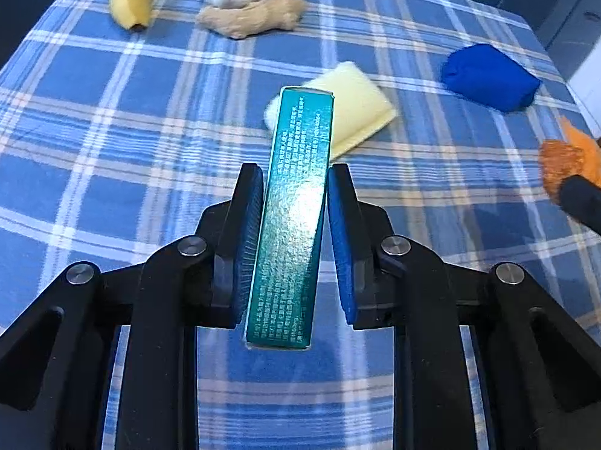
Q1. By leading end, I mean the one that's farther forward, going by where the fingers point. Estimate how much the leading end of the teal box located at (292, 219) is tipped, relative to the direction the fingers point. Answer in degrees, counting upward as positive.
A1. 43

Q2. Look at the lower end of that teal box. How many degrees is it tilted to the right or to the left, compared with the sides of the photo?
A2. To the left by 7 degrees

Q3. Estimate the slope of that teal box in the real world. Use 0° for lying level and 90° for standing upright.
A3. 15 degrees

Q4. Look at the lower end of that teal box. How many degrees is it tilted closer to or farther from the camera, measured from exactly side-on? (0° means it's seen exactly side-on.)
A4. Closer to the camera by 11 degrees

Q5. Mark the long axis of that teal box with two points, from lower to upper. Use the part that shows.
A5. (275, 348) and (308, 88)

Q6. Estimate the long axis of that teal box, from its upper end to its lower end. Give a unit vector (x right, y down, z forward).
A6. [-0.11, 0.98, -0.15]

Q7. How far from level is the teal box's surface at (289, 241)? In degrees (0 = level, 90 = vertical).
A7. 16 degrees

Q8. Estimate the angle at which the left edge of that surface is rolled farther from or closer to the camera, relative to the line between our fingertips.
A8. Closer to the camera by 4 degrees

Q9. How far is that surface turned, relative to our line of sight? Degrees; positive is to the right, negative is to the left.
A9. 4

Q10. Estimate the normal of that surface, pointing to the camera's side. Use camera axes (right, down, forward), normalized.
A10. [0.10, -0.14, -0.98]

